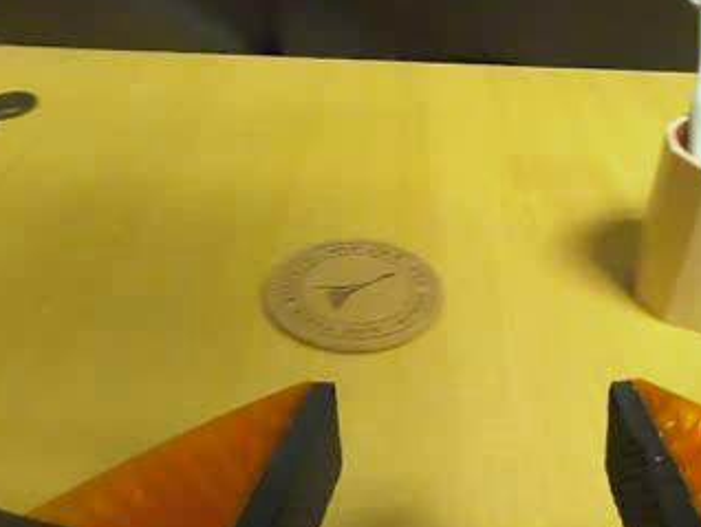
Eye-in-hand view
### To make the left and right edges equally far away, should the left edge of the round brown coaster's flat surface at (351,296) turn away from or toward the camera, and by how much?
turn it toward the camera by 2 degrees

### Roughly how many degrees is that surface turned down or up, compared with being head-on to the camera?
up by 45 degrees

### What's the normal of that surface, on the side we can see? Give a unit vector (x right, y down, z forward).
(-0.02, -0.74, -0.67)

